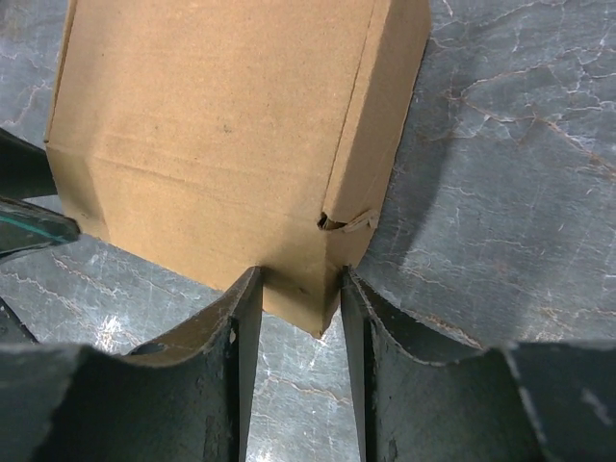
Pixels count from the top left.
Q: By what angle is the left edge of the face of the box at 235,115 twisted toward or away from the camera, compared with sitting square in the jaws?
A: Away by 29 degrees
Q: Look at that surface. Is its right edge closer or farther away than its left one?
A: Closer
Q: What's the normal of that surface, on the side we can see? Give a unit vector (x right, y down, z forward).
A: x=-0.47, y=0.01, z=-0.88
